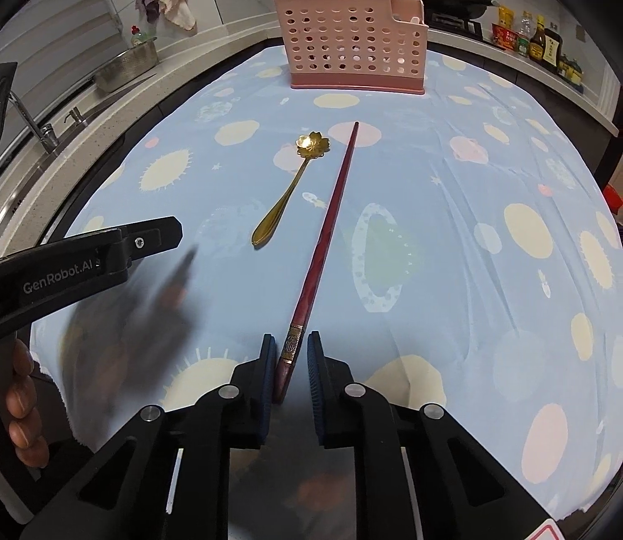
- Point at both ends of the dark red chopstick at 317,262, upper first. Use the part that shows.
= 357,122 and 273,402
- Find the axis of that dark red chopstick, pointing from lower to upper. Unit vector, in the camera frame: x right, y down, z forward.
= [0.26, -0.84, 0.47]
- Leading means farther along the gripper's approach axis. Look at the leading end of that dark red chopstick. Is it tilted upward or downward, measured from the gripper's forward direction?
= Up.
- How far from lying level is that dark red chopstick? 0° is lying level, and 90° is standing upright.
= 1°.
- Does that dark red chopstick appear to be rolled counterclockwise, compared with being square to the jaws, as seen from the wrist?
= No.
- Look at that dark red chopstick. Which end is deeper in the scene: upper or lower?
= Upper.
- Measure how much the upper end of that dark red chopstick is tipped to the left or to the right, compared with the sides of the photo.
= 17° right.
